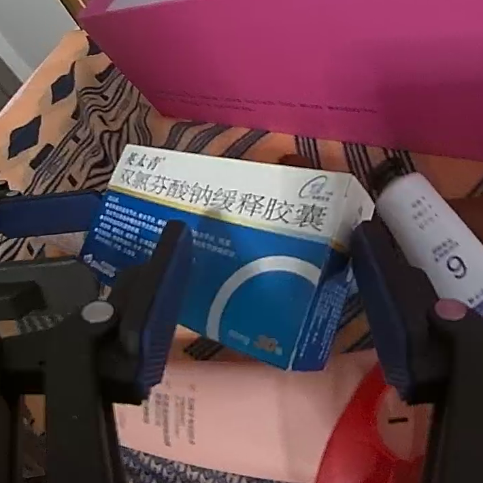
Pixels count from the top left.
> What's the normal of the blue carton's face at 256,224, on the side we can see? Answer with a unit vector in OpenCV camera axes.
x=-0.55, y=-0.19, z=-0.81
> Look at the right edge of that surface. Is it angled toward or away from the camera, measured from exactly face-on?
Toward
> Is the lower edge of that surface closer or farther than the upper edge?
Closer
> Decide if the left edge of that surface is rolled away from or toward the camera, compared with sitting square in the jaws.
Away
